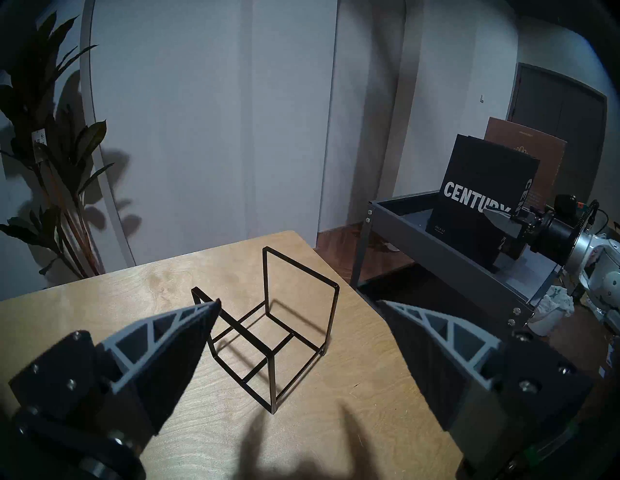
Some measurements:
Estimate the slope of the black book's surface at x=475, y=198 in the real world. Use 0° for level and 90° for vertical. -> 89 deg
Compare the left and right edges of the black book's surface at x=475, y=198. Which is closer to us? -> the right edge
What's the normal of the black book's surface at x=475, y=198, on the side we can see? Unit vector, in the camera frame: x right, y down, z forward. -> [-0.89, 0.20, -0.41]
